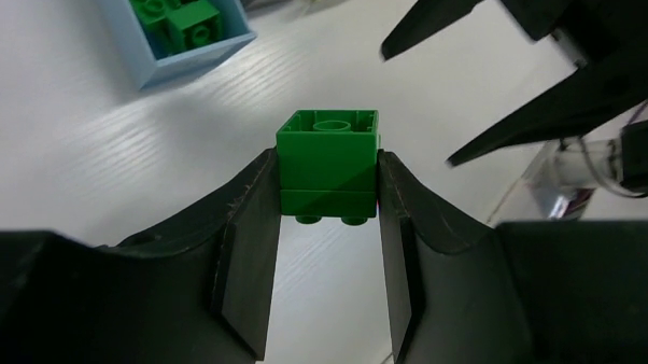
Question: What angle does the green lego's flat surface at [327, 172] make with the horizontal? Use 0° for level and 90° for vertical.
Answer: 48°.

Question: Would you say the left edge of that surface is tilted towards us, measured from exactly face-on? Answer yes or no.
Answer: No.

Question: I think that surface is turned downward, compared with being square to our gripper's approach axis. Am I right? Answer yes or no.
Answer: No.

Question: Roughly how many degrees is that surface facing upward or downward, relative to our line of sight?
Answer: 23° downward.

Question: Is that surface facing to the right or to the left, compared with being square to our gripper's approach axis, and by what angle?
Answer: 7° to the left.

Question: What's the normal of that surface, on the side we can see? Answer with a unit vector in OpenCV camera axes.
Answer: [-0.15, 0.41, -0.90]

